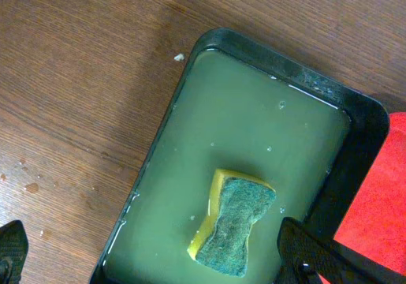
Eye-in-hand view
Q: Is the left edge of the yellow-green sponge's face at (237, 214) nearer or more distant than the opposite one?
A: Nearer.
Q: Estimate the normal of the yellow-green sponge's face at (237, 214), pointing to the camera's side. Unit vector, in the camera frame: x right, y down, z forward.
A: x=0.23, y=0.06, z=-0.97
